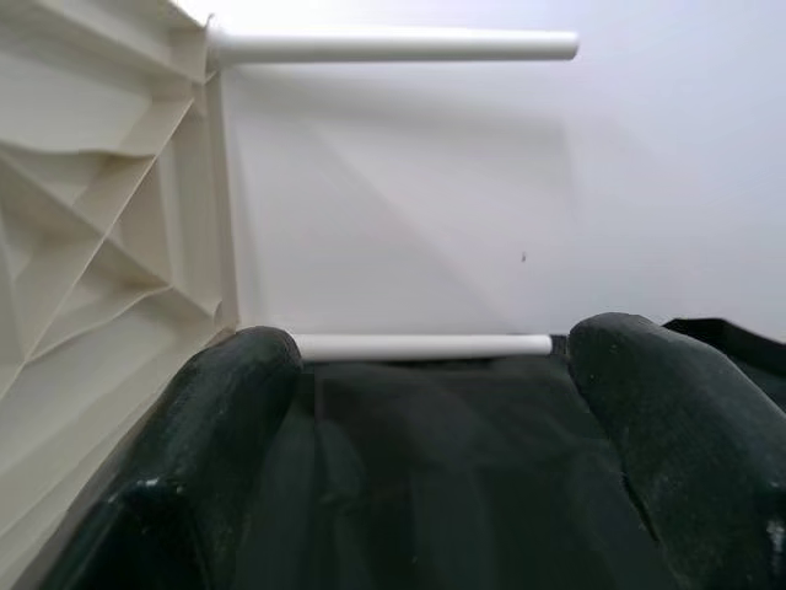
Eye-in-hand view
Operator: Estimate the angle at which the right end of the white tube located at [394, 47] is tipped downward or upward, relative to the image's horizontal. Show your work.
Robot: Ends: right [578, 45]; left [211, 49]
Result: Up by 1°
